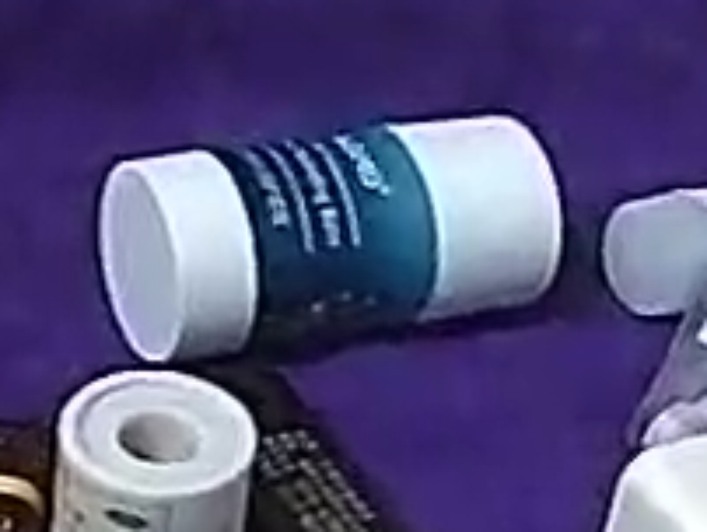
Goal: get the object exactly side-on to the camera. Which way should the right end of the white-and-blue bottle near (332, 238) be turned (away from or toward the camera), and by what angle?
turn it 25 deg toward the camera
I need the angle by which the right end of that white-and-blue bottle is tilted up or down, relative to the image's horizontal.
9 deg up
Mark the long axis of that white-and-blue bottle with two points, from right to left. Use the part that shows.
(565, 202) and (99, 279)
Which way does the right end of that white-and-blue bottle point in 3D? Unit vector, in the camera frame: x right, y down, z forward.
[0.89, -0.16, 0.42]
